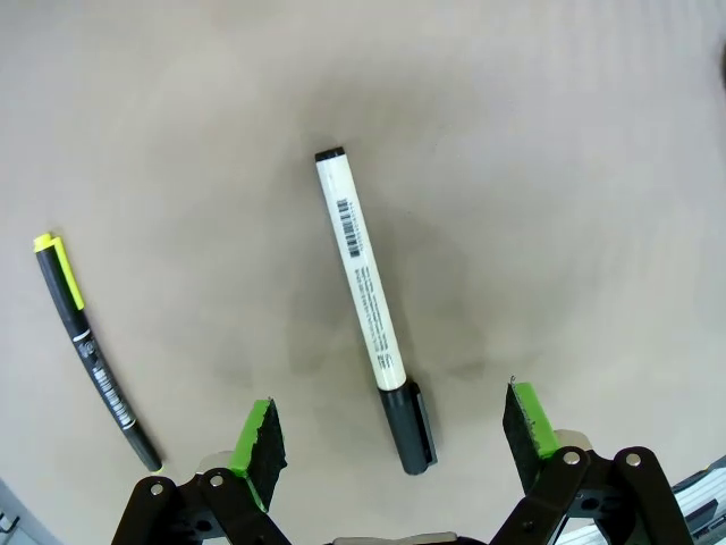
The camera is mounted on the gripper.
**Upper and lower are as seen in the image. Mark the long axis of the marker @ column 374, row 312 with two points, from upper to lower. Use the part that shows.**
column 326, row 151 and column 421, row 472

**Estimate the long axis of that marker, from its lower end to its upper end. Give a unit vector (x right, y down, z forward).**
x=-0.27, y=-0.92, z=-0.29

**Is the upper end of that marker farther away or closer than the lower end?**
Closer

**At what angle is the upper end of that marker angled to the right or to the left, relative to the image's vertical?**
16 degrees to the left

